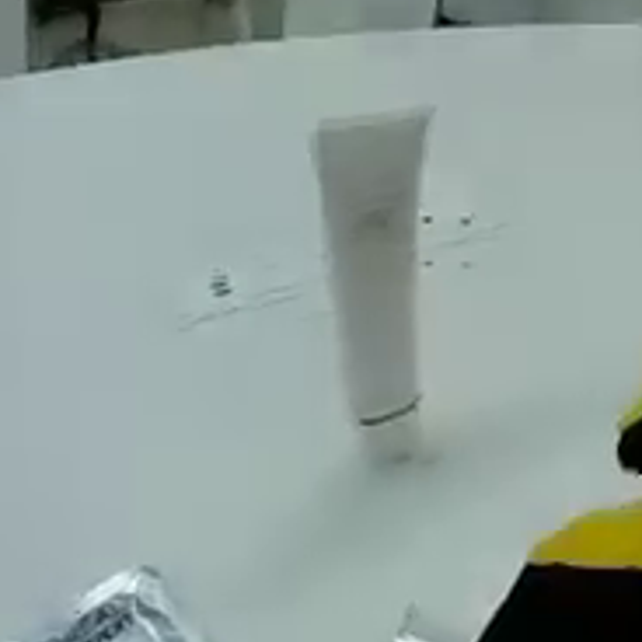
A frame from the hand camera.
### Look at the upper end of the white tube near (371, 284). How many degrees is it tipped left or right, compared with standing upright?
0°.

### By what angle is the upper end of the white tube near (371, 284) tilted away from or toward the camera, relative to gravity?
5° away.

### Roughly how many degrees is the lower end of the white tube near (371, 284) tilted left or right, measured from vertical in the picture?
2° right.

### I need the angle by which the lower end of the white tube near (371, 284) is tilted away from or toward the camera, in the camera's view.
30° away.

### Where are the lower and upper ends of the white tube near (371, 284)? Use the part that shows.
(388, 459) and (373, 108)

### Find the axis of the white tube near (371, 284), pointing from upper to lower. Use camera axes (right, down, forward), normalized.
[0.06, 0.86, 0.51]

